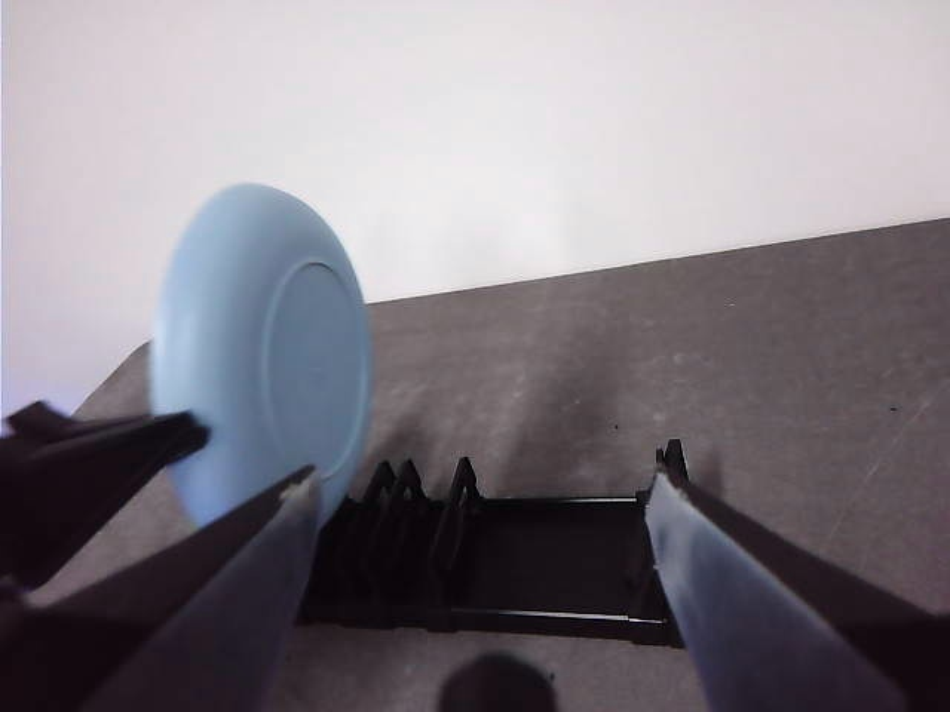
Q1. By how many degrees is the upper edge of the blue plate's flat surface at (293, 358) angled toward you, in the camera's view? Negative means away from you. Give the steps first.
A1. Normal (right, down, forward): [0.96, -0.01, -0.29]
Result: -1

